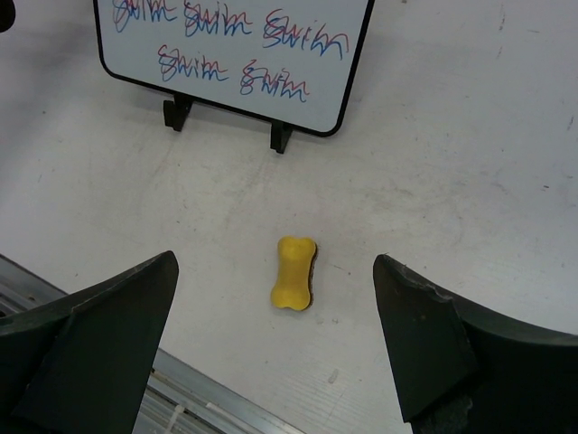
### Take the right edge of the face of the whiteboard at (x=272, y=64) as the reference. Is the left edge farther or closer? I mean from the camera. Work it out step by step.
Normal (right, down, forward): [-0.42, 0.37, -0.83]
Result: farther

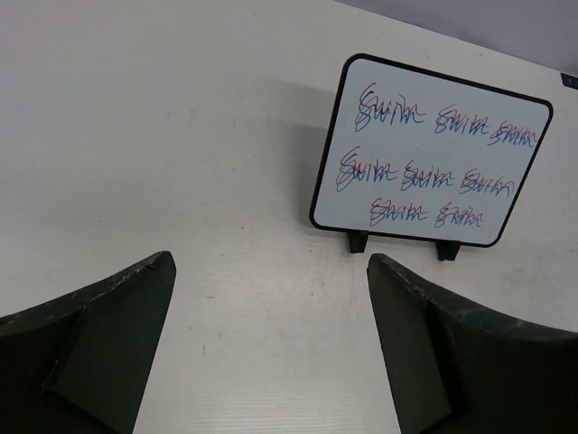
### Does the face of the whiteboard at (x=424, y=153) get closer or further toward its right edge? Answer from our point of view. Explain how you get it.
Normal (right, down, forward): [0.21, 0.36, -0.91]
Result: further

